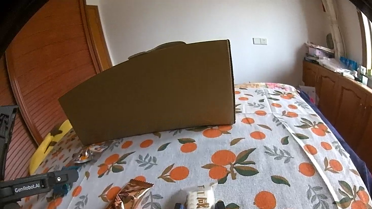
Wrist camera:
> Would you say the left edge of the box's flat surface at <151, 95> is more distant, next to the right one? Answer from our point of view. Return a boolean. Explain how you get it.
Normal (right, down, forward): [-0.12, 0.43, -0.89]
Result: true
